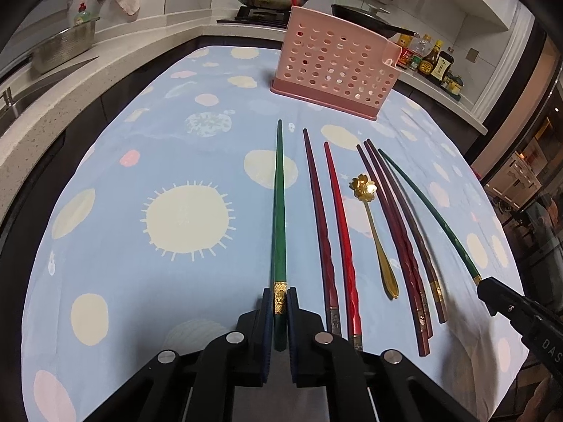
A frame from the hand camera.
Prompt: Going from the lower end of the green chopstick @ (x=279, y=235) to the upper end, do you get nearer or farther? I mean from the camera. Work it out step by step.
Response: Ends: upper (x=279, y=119); lower (x=279, y=351)
Axis, lower to upper (right, down, forward): [0.00, -0.76, 0.65]
Result: farther

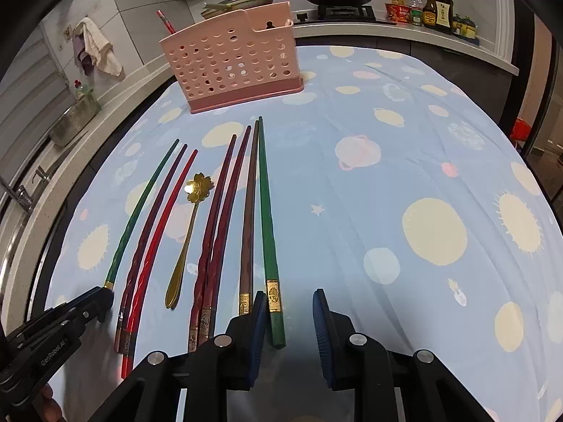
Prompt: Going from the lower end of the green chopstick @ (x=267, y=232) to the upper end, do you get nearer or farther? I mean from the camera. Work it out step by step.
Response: Ends: upper (x=260, y=116); lower (x=279, y=348)
Axis, lower to upper (right, down, forward): [-0.10, -0.77, 0.63]
Result: farther

